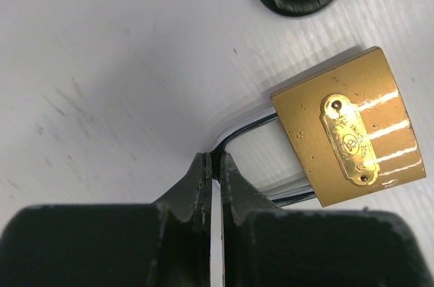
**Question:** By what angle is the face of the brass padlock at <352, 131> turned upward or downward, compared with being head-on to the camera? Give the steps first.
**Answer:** Normal (right, down, forward): (-0.15, 0.37, -0.91)
Result: 20 degrees down

